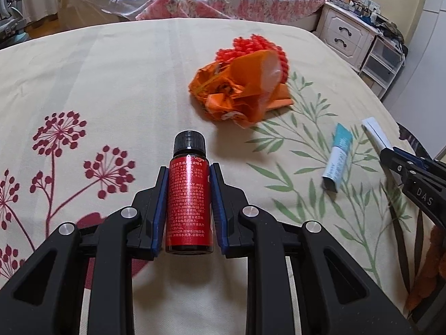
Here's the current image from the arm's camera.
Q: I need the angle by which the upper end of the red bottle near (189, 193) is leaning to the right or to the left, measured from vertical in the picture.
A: 0°
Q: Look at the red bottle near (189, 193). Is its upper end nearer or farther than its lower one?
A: farther
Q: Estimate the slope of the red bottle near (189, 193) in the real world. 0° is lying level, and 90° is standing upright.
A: 2°
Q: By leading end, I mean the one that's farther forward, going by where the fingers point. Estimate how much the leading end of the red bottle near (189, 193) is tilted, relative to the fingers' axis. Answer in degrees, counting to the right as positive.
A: 0
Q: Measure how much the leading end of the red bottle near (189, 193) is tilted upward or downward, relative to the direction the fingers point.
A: up by 34°
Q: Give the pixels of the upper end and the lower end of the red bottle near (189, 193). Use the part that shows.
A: (188, 130) and (189, 254)
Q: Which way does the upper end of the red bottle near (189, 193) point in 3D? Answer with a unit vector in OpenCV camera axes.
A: [-0.10, -0.88, 0.46]
